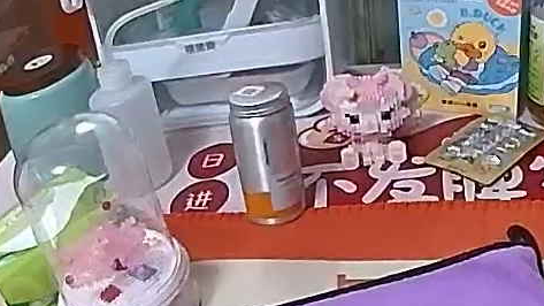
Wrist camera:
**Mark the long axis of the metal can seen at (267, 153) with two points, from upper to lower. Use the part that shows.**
(256, 83) and (280, 223)

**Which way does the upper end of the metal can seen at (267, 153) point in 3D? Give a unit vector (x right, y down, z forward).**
[-0.16, -0.91, -0.39]

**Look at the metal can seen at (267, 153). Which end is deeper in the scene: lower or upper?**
Lower

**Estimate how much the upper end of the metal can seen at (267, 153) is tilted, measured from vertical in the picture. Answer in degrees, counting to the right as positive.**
-9

